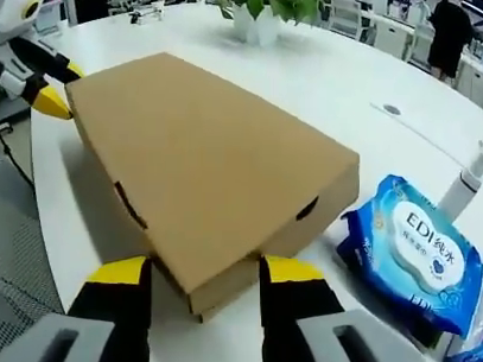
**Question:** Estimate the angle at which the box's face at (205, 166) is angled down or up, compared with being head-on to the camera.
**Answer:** 47° up.

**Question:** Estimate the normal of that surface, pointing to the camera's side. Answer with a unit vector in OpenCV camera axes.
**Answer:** x=0.08, y=-0.70, z=-0.71

